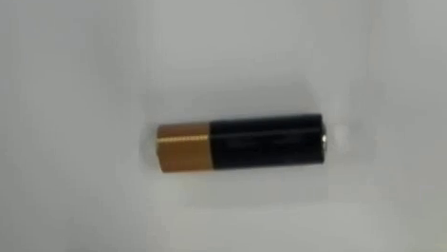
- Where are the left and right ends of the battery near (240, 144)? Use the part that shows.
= (156, 151) and (325, 137)
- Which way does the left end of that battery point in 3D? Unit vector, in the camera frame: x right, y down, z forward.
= (-0.99, 0.09, 0.12)
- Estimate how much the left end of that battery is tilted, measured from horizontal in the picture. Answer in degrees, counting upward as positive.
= -5
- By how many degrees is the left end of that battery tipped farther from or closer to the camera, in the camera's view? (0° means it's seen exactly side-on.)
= Farther from the camera by 6°.
